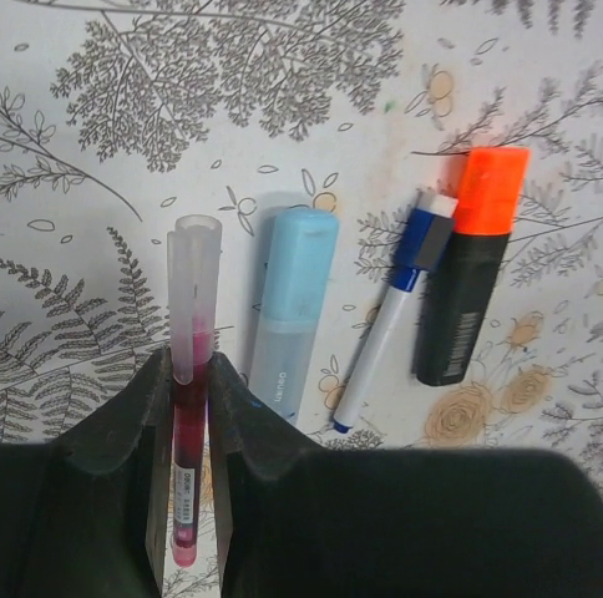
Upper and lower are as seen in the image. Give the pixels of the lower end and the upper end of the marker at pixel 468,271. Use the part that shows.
433,386 and 505,146
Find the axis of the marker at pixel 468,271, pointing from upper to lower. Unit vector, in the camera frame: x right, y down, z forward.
(-0.13, 0.91, 0.40)
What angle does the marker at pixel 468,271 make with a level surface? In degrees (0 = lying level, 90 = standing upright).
3°.
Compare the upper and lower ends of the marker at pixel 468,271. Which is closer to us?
The upper end.
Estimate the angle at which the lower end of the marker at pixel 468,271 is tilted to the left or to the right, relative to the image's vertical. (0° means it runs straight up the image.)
To the left by 16°.
